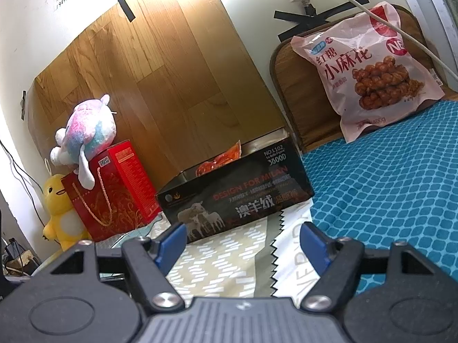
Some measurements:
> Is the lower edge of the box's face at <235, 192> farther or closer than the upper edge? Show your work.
Normal (right, down, forward): x=-0.15, y=0.28, z=-0.95
Result: farther
